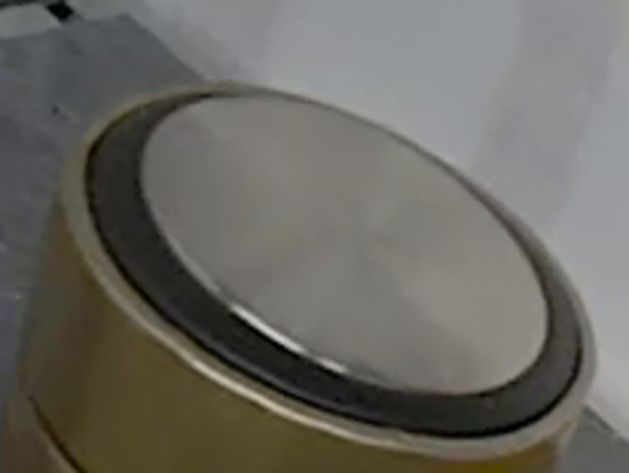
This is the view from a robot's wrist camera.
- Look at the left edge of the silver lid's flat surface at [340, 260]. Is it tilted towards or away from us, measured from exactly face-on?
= Towards us.
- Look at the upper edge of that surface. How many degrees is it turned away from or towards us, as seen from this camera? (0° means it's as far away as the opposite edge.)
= 50° away from us.
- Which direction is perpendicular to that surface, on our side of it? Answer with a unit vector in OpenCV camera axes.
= x=0.32, y=-0.73, z=-0.61
